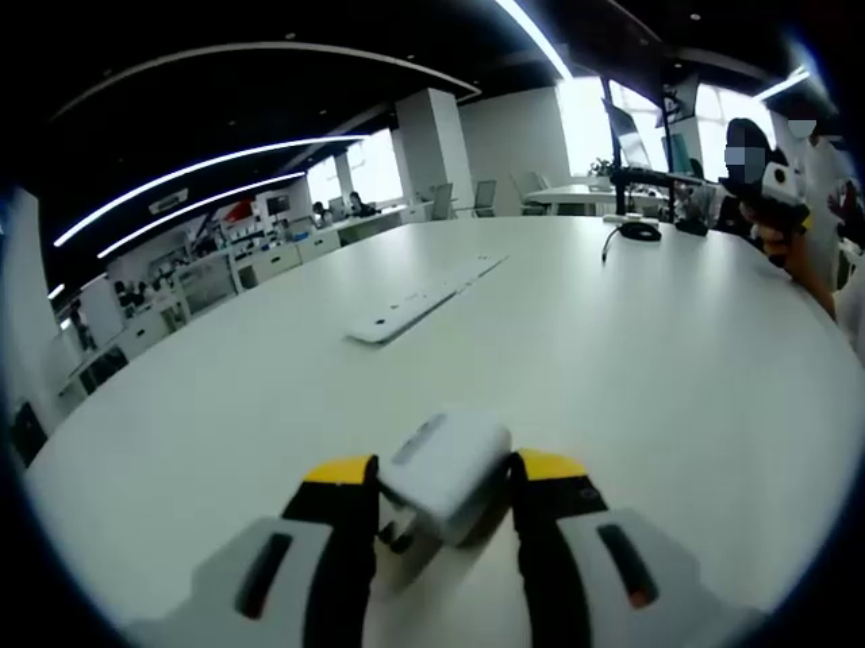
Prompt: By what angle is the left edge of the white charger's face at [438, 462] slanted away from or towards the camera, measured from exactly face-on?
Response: Away from the camera by 12°.

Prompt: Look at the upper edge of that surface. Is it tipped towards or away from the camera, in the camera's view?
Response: Away from the camera.

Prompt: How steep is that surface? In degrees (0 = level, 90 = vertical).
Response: 0°.

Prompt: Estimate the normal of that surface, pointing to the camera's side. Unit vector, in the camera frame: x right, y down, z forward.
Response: (-0.18, -0.87, -0.45)

